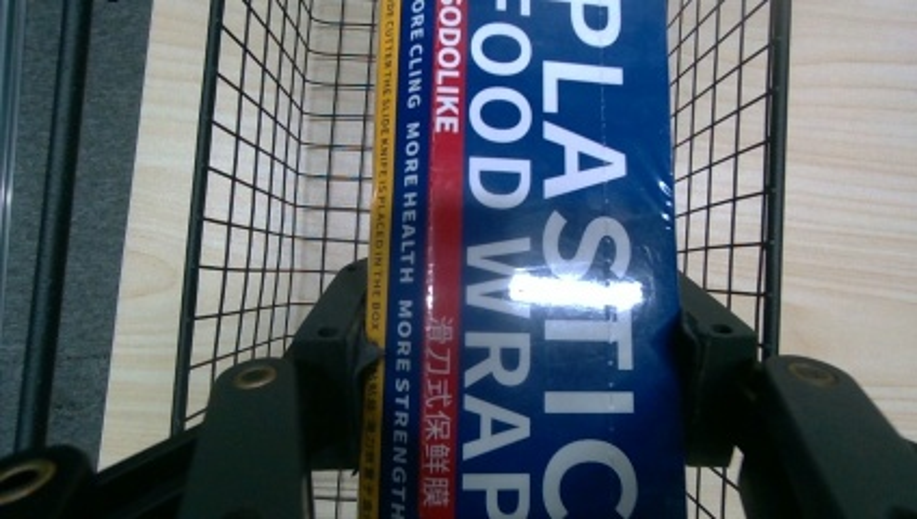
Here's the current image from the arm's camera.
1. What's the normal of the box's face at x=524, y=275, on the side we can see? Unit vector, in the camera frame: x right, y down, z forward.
[0.09, -0.14, -0.99]
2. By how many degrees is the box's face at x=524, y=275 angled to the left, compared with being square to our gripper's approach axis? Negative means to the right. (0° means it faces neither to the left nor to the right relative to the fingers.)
-6
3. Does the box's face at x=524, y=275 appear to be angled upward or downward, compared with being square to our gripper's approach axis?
Upward
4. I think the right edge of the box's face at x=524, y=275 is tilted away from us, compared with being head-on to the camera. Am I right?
Yes
